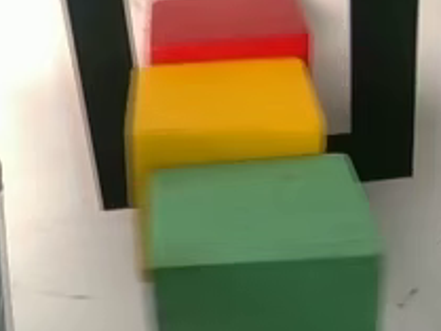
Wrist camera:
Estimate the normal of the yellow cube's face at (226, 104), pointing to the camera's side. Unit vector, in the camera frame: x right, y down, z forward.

[0.02, -0.87, -0.49]

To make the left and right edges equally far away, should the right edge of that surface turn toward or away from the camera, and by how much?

turn it toward the camera by 2 degrees

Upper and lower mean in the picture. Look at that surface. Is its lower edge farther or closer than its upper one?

closer

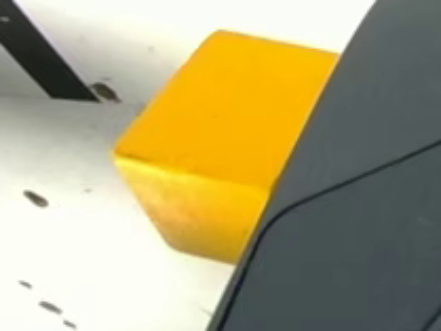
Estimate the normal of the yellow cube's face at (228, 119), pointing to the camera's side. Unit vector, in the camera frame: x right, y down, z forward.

[-0.28, -0.57, -0.77]

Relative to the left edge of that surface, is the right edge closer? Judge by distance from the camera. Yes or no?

yes

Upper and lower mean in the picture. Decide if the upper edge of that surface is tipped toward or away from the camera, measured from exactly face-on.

away from the camera

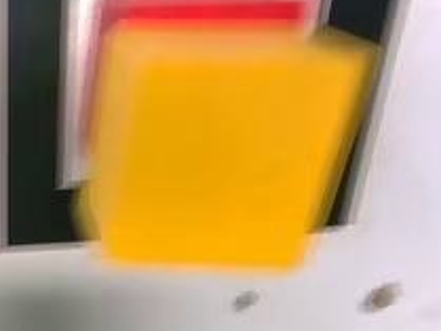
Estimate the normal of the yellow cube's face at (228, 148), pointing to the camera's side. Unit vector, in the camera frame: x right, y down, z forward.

[0.22, 0.36, -0.91]

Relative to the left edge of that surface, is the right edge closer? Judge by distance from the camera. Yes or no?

no

